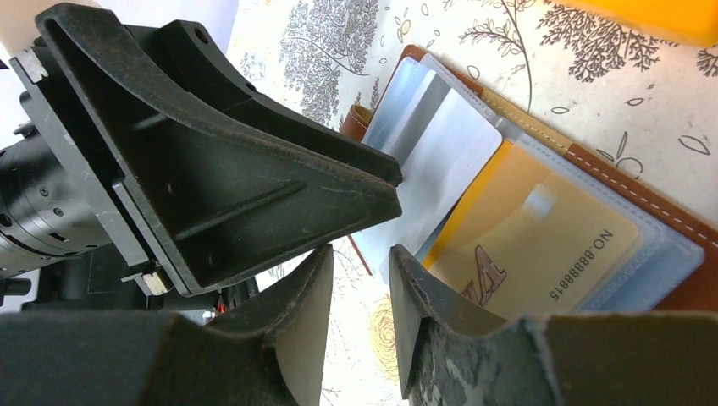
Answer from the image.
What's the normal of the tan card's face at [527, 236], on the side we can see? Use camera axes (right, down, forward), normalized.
x=-0.81, y=-0.10, z=-0.58
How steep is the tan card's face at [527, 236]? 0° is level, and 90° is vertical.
1 deg
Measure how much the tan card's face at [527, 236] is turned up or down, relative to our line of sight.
2 deg up
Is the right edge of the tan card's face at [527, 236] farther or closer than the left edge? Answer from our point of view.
closer
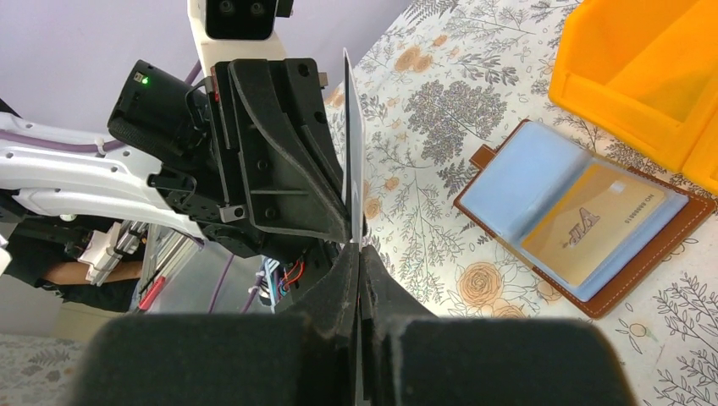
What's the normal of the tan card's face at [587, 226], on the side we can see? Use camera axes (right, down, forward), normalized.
x=-0.66, y=-0.44, z=-0.61
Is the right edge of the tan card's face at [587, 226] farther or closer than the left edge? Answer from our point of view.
closer
